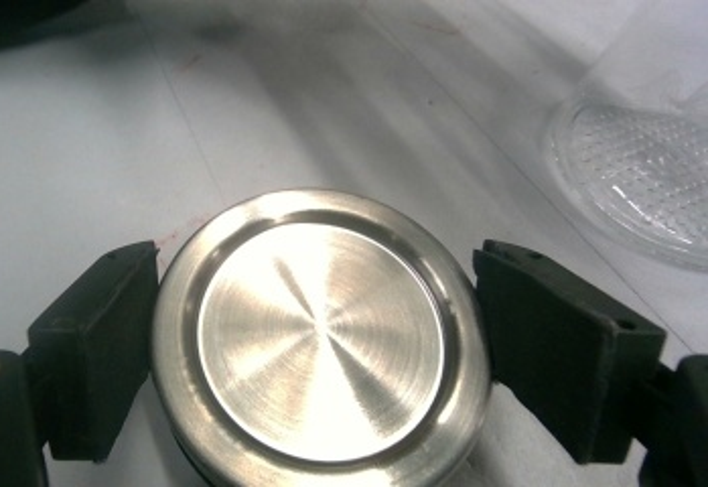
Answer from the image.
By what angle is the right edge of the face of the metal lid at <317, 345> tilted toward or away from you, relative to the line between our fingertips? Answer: 0°
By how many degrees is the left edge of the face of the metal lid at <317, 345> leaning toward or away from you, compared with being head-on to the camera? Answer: toward me by 5°
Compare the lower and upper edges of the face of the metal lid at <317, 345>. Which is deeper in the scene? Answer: the upper edge
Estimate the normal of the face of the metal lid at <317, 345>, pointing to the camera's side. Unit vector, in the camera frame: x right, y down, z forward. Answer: x=0.15, y=-0.50, z=-0.85
